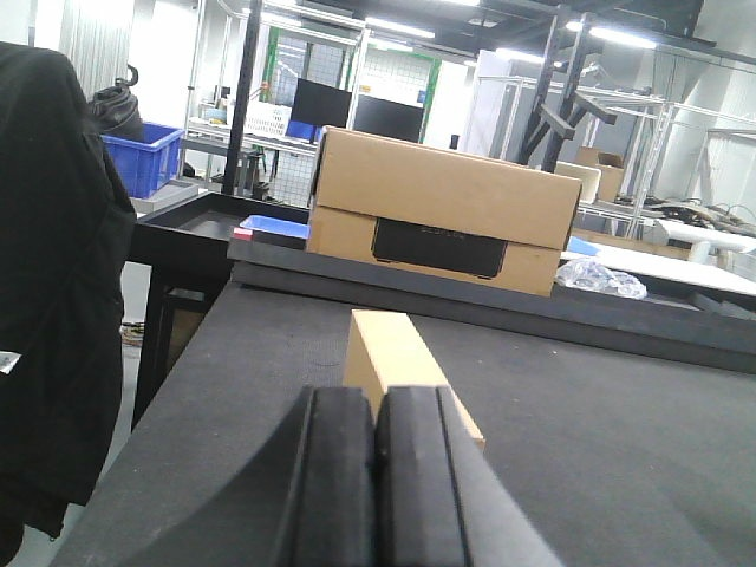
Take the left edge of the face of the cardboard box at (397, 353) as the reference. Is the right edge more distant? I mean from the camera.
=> Yes
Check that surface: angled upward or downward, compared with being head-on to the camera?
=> Up
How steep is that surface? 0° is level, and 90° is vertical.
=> 2 deg
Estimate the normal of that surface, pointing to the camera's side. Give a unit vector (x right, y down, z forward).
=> [0.16, -0.95, -0.26]
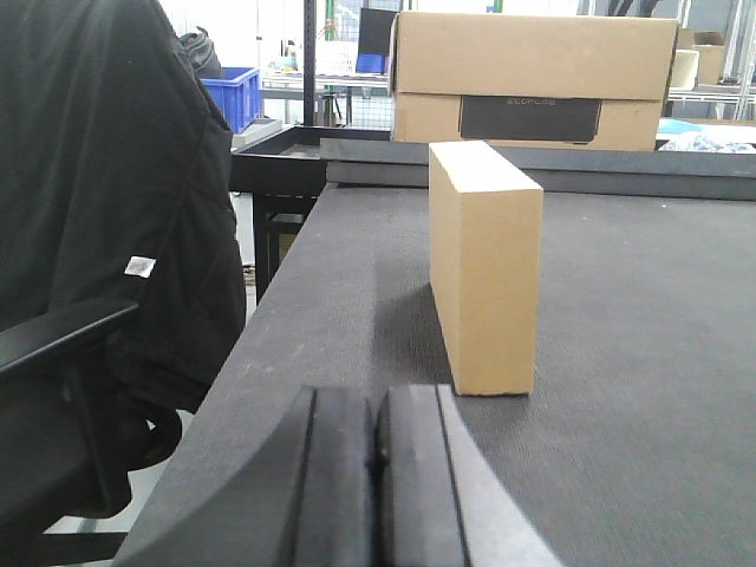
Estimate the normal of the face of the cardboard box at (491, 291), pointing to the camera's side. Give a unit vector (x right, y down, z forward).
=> [0.06, 0.34, -0.94]
